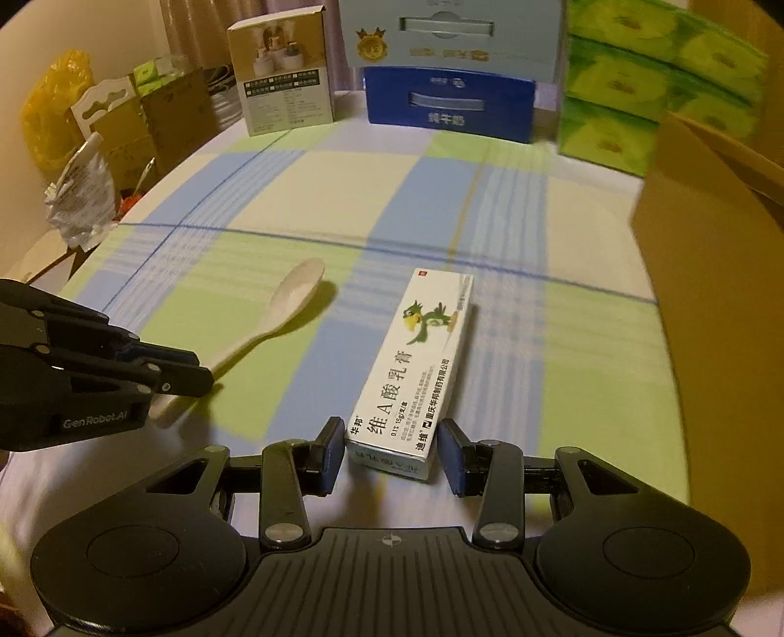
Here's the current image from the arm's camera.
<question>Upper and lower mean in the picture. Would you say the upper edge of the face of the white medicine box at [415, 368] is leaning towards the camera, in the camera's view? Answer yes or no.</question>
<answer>No.</answer>
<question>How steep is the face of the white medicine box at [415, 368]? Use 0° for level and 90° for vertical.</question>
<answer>4 degrees.</answer>
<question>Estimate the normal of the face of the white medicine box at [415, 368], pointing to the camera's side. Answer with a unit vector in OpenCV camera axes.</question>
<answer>(-0.09, -0.68, -0.73)</answer>
